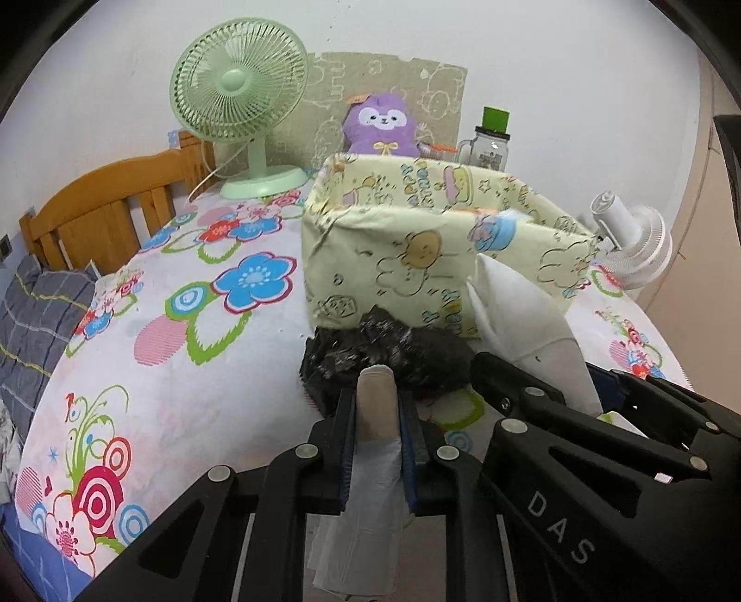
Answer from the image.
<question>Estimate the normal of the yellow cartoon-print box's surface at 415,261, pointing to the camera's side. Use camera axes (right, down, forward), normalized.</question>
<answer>(0.09, 0.66, -0.75)</answer>
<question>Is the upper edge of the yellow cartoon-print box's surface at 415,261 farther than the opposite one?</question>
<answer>Nope.</answer>
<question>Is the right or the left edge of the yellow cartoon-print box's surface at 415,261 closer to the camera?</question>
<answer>Left.</answer>
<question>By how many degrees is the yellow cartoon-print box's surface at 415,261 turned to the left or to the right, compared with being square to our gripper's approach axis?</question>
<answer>Right by 6°.</answer>
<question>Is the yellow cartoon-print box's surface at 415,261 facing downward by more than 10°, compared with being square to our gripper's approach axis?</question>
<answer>Yep.</answer>
